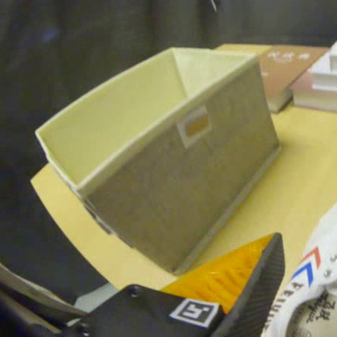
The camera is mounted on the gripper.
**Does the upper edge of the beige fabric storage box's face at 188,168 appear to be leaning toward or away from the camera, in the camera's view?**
toward

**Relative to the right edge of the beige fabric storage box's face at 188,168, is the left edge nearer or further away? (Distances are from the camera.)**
nearer

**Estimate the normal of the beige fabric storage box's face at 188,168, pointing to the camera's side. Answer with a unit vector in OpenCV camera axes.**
(0.57, 0.29, -0.77)

